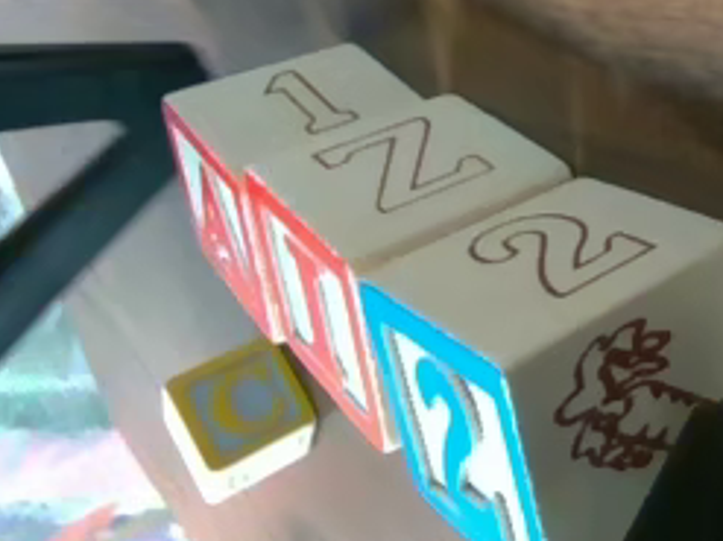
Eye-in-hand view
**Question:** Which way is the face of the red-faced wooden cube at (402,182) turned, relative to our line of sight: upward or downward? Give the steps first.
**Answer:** Normal (right, down, forward): x=-0.18, y=-0.81, z=-0.56
Result: Up.

